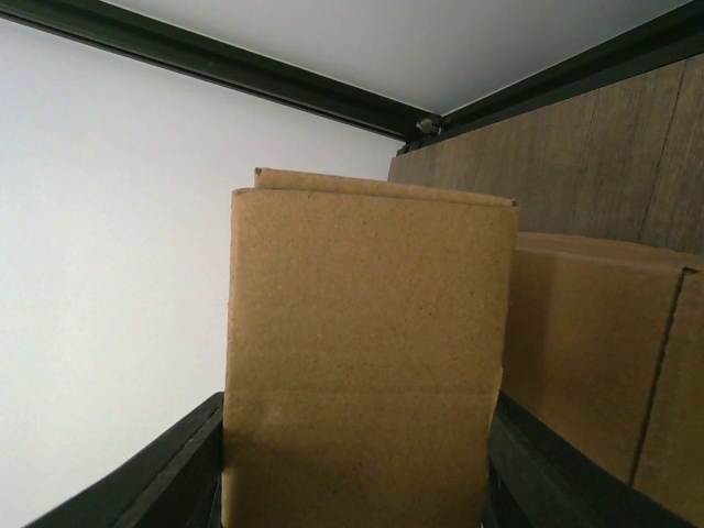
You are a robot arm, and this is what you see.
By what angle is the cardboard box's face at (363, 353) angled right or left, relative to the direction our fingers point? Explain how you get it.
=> Normal (right, down, forward): x=0.05, y=0.12, z=-0.99
Fingers: x=0.01, y=-0.42, z=0.91
Result: Right by 4 degrees.
